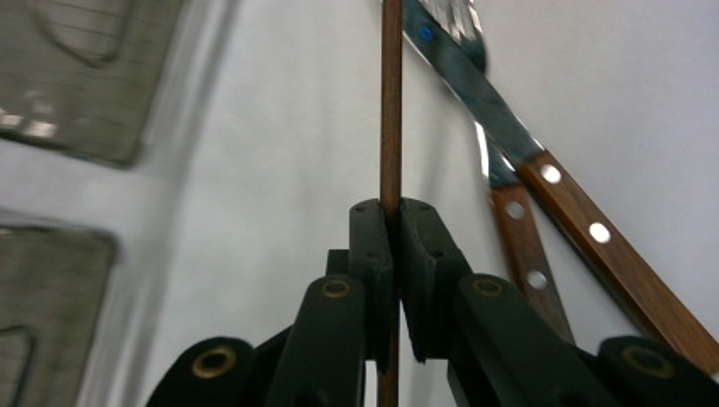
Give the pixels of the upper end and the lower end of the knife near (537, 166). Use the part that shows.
(401, 5) and (711, 372)

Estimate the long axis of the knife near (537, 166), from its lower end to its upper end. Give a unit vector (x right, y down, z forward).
(-0.58, -0.80, 0.16)

